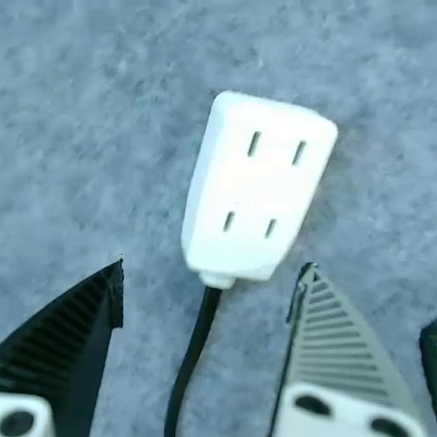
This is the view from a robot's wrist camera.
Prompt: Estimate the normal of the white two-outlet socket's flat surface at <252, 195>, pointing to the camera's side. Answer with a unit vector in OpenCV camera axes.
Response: x=0.15, y=0.42, z=-0.90

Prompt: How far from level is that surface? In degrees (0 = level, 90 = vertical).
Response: 2 deg

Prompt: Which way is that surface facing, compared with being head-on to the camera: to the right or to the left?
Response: to the right

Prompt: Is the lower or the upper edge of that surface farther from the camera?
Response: the lower edge

